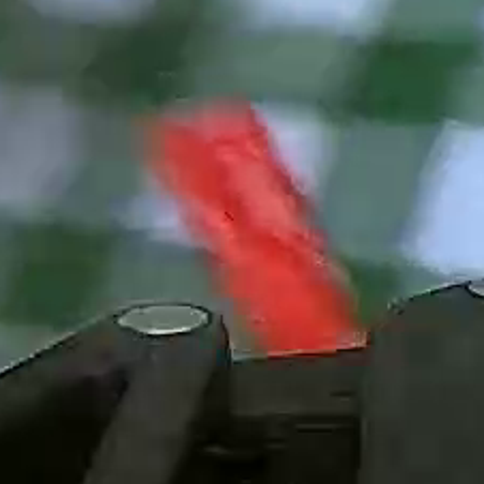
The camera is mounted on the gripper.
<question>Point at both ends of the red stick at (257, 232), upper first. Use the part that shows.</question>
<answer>(186, 101) and (332, 361)</answer>
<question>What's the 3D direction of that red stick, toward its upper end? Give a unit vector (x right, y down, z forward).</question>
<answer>(-0.33, -0.61, 0.71)</answer>
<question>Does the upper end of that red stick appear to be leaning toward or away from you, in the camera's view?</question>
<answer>Away from me</answer>
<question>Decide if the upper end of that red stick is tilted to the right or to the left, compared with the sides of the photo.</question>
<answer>To the left</answer>
